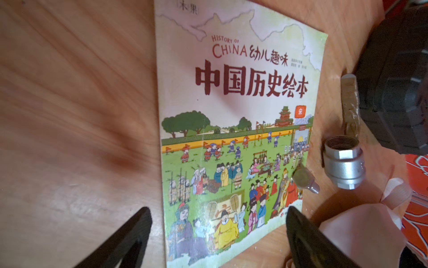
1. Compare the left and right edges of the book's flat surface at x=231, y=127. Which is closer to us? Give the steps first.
Normal (right, down, forward): x=0.45, y=0.21, z=-0.87
Result: Left.
